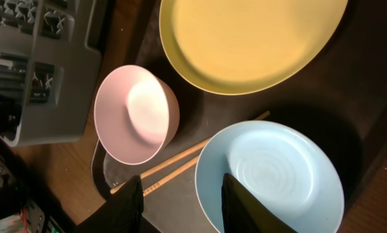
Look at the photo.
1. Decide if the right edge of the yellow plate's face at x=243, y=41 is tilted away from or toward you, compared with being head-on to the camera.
Toward
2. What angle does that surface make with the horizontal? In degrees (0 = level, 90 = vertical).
1 degree
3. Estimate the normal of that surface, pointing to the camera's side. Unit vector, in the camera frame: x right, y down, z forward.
(-0.44, 0.04, -0.90)
